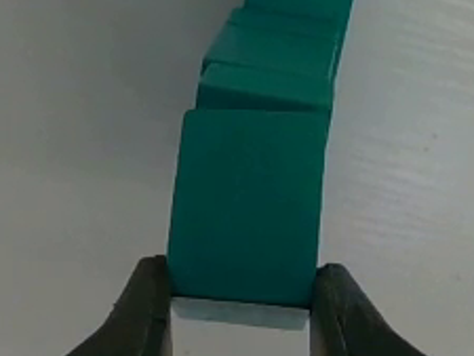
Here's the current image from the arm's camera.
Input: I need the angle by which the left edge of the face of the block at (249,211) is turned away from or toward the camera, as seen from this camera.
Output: away from the camera by 2 deg
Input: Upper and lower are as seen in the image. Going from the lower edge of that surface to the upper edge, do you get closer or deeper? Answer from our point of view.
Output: deeper
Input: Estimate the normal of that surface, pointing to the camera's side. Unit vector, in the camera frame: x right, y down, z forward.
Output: x=-0.04, y=-0.27, z=-0.96
